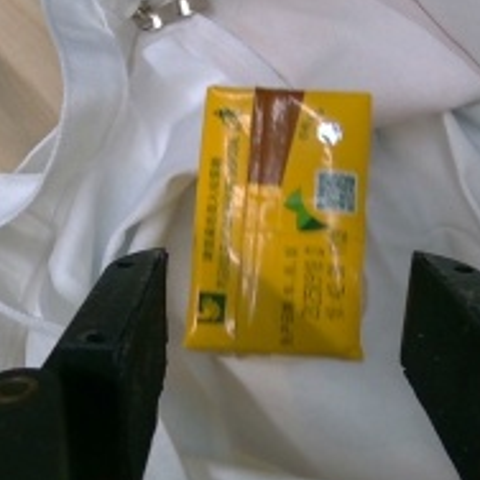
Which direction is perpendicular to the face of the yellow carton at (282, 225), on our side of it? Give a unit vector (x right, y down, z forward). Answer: (-0.03, -0.19, -0.98)
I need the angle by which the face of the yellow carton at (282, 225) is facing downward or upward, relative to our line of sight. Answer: up by 13 degrees
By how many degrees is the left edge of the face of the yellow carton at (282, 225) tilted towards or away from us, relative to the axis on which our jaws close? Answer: away by 3 degrees
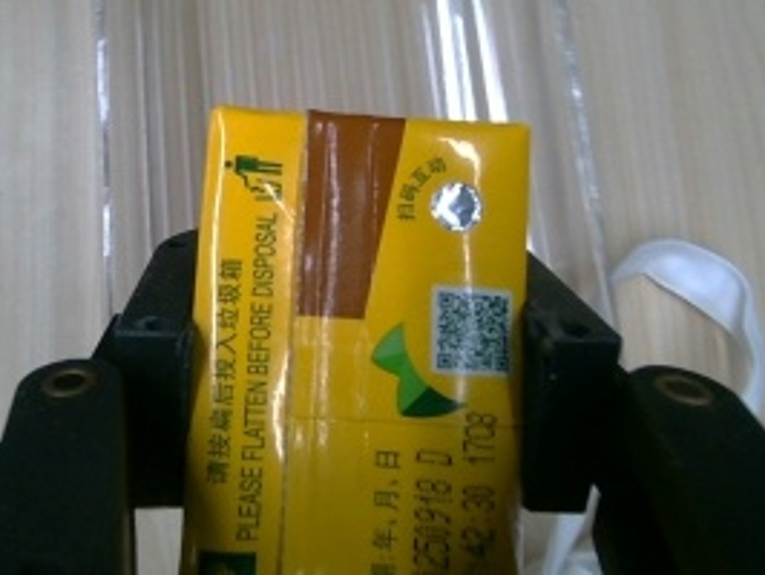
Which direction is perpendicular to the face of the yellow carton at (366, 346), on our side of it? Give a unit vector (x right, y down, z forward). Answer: (0.16, 0.03, -0.99)
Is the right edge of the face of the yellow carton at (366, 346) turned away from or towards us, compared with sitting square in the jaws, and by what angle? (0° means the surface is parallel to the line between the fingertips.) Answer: towards by 1 degree
